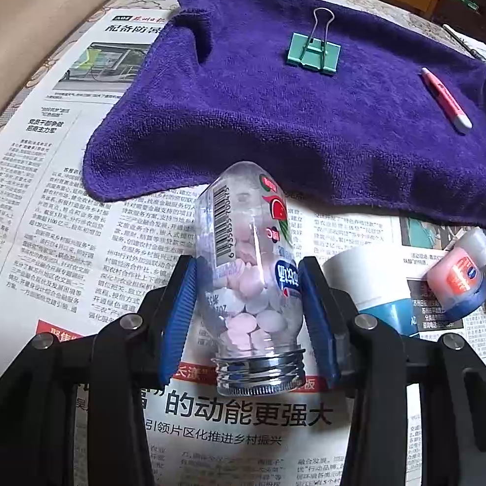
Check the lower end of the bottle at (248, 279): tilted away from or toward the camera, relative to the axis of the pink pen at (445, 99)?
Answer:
away
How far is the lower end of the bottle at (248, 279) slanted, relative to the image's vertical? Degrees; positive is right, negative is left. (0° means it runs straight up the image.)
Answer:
6
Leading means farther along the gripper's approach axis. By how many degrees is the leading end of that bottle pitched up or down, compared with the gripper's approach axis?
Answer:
54° up
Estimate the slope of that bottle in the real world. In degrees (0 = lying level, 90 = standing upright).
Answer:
12°
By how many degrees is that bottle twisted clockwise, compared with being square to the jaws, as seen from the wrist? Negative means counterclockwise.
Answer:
-8
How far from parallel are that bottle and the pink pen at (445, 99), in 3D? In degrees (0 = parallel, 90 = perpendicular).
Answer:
12°
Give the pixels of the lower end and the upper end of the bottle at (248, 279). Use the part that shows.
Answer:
(261, 395) and (236, 162)
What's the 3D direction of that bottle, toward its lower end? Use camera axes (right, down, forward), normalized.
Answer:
[0.10, 0.98, -0.18]
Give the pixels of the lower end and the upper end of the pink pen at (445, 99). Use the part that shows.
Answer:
(467, 132) and (422, 68)
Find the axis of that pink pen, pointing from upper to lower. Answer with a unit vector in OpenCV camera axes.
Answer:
[0.11, 0.92, -0.39]
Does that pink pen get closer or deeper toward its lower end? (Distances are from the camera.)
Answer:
closer
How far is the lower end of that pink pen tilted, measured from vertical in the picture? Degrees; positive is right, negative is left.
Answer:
36
